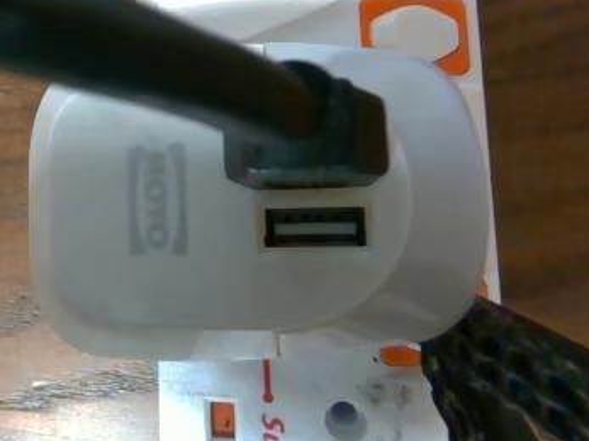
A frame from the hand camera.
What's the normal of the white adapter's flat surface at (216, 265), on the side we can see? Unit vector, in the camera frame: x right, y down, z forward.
x=0.05, y=0.06, z=-1.00
